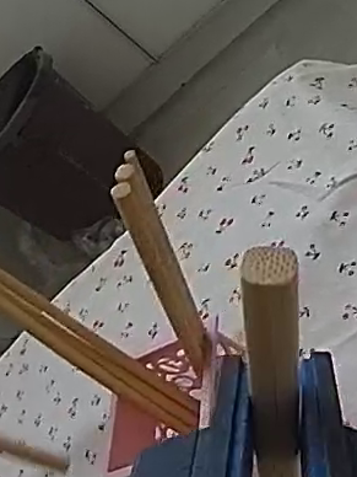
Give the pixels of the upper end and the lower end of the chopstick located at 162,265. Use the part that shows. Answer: 117,155 and 208,373
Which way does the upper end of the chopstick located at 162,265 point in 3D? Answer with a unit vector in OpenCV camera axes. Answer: [-0.24, -0.64, -0.73]
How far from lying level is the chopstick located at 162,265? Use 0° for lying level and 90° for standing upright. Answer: 59°
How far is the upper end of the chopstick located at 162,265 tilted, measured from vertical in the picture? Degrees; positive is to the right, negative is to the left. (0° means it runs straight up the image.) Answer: -23
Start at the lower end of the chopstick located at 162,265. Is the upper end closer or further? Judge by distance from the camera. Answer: Closer
